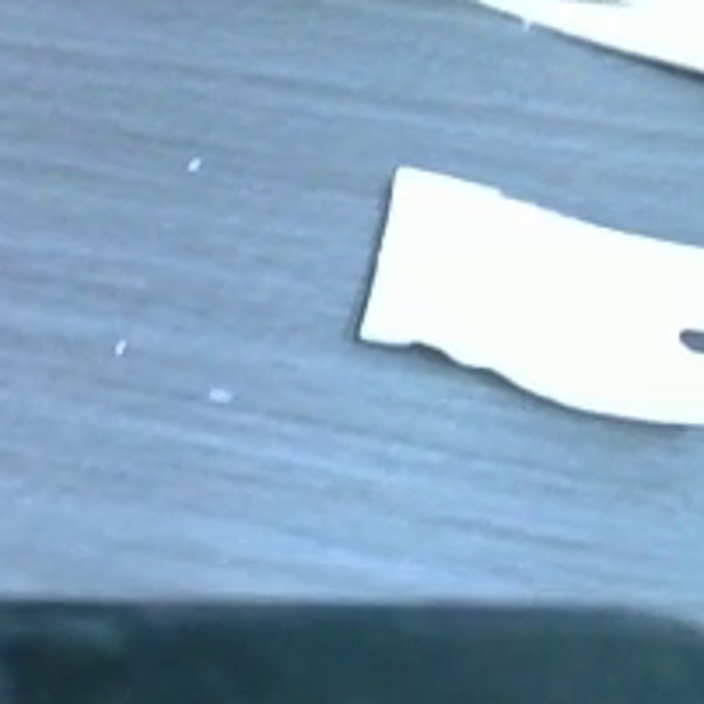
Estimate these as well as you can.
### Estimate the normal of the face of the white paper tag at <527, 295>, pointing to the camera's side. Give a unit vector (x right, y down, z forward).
x=0.25, y=-0.55, z=-0.79

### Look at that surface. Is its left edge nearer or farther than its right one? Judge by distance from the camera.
Nearer

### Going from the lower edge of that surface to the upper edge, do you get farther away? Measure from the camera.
Yes

